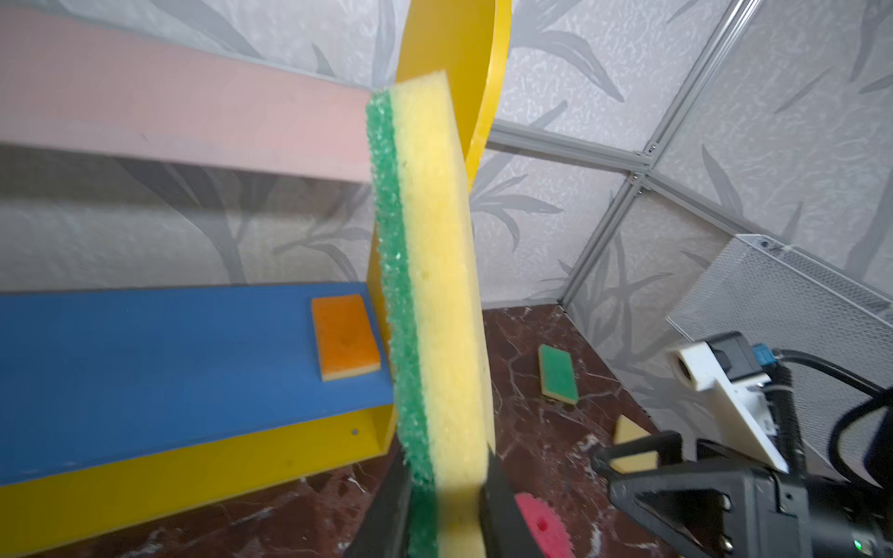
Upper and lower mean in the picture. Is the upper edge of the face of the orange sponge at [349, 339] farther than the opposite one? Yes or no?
Yes.
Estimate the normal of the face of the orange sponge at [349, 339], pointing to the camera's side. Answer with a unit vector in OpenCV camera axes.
[0.26, -0.75, -0.60]
